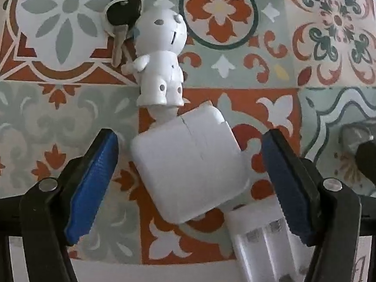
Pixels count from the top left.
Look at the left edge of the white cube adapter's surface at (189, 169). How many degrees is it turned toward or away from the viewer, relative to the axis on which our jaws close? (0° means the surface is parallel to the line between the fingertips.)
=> 7 degrees toward
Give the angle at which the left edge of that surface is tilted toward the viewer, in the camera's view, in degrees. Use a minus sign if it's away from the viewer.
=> 8
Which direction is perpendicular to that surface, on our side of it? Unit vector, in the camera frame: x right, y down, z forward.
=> (0.13, 0.02, -0.99)
